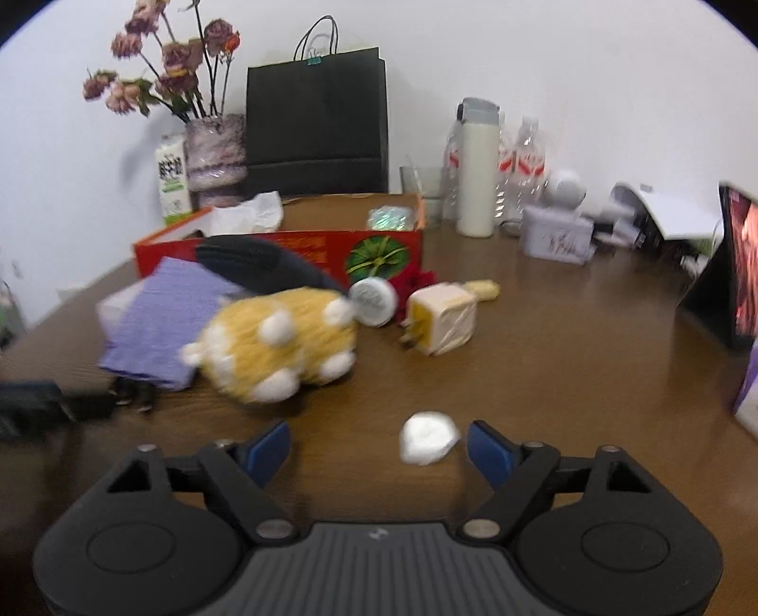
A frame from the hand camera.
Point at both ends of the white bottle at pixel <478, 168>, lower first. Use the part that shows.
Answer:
<474, 237> and <480, 99>
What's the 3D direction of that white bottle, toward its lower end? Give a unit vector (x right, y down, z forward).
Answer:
(0.02, 0.89, 0.45)
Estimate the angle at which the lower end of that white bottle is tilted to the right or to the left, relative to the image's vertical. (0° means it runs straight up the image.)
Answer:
3° left
